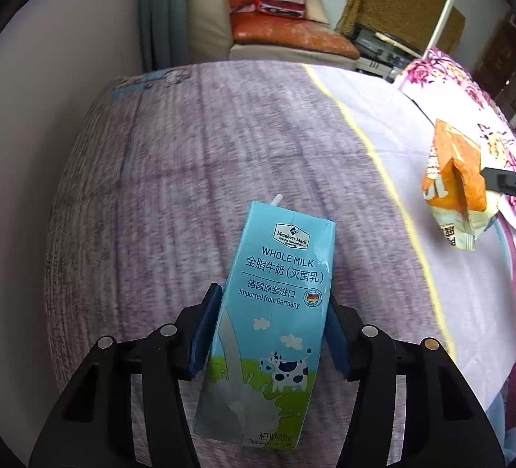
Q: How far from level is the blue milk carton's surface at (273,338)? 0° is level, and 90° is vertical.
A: 3 deg.
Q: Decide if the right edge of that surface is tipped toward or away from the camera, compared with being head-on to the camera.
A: Away from the camera.
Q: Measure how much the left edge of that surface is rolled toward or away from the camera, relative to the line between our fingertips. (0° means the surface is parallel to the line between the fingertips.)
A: 6 deg toward the camera.
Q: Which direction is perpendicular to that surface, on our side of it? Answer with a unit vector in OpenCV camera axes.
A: x=0.08, y=-0.43, z=-0.90
